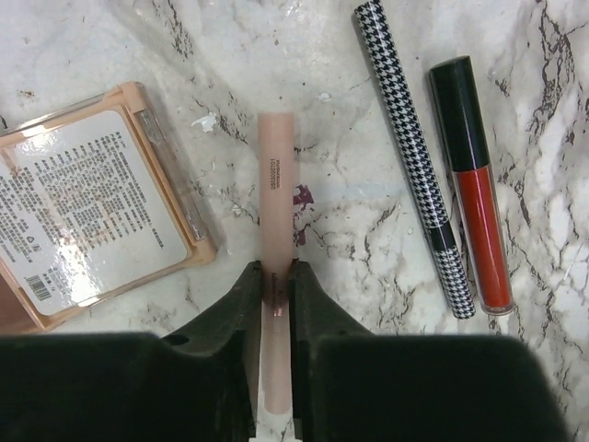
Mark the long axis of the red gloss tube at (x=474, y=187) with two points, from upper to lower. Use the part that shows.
(x=446, y=61) and (x=501, y=314)
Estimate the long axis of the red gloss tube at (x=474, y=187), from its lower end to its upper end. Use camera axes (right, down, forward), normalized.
(-0.34, -0.90, -0.27)
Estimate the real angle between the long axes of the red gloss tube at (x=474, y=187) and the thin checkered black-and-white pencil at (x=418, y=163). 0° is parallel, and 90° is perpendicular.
3°
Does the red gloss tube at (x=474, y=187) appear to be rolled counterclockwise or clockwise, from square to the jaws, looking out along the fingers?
CCW
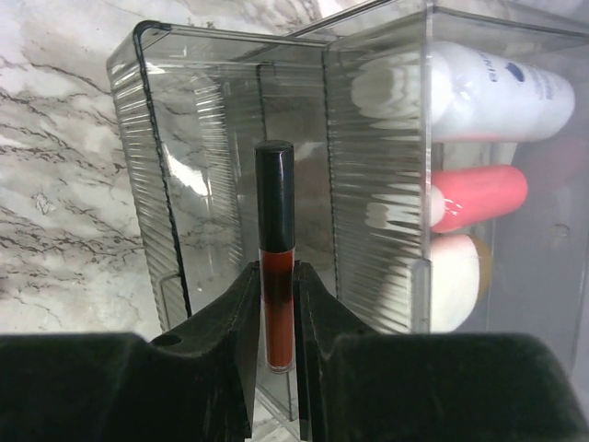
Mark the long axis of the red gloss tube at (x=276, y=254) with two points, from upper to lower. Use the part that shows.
(x=274, y=141) and (x=278, y=372)
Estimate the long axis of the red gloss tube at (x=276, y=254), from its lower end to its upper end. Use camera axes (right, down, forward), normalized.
(0.00, -0.94, -0.33)
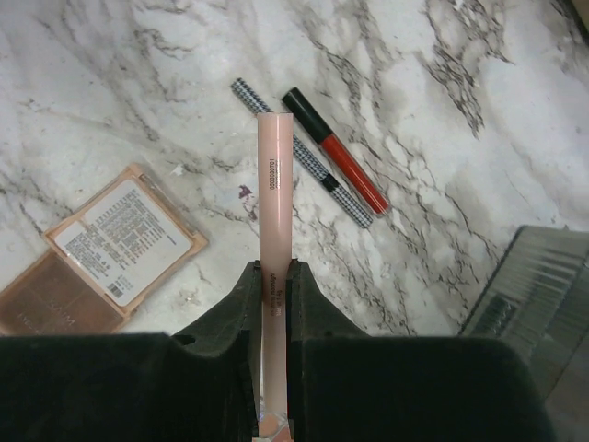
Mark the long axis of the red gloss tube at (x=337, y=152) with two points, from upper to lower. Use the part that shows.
(x=289, y=91) and (x=384, y=212)
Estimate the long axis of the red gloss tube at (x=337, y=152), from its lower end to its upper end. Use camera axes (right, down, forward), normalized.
(-0.64, -0.75, -0.17)
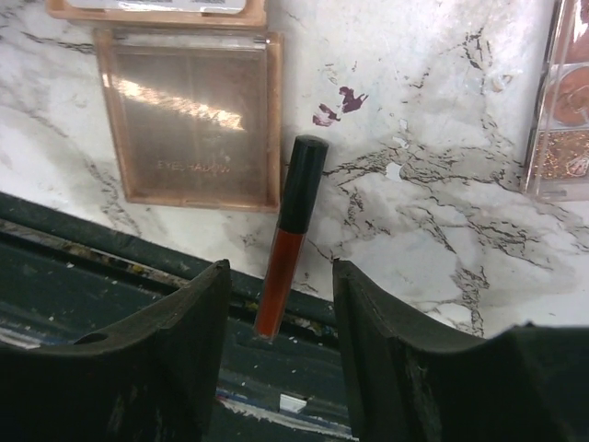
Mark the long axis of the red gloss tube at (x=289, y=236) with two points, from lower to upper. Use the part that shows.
(x=265, y=339) and (x=313, y=136)
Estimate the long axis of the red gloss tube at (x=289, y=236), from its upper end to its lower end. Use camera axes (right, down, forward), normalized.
(-0.21, 0.86, 0.47)
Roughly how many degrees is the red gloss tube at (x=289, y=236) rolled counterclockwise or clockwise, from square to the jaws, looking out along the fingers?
CW by 14°
